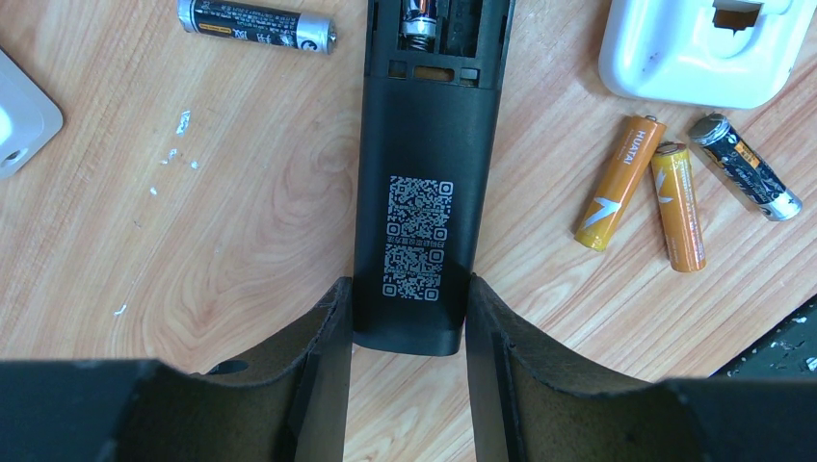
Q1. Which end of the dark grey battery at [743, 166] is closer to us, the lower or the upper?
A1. Upper.

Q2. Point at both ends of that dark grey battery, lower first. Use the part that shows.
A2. [791, 217] and [700, 119]

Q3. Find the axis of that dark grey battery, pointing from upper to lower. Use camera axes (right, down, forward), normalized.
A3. (0.77, 0.60, 0.20)

